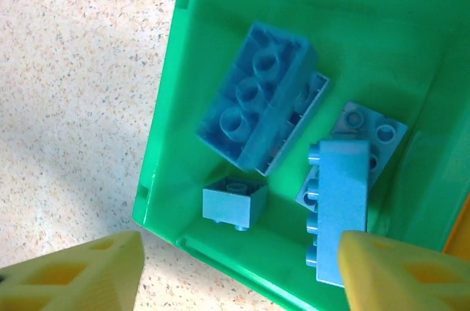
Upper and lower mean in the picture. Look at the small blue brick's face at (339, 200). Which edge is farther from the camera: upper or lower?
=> lower
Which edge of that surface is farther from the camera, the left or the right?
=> left
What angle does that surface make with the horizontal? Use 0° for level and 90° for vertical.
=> 3°
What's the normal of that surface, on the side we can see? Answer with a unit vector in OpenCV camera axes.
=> x=-0.48, y=0.09, z=-0.87
